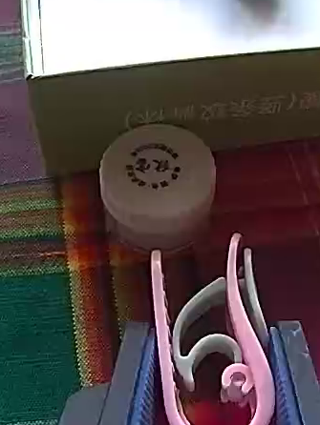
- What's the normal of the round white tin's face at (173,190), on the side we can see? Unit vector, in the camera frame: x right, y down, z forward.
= x=-0.01, y=-0.49, z=-0.87
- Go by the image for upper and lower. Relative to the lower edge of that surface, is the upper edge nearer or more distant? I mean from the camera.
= More distant
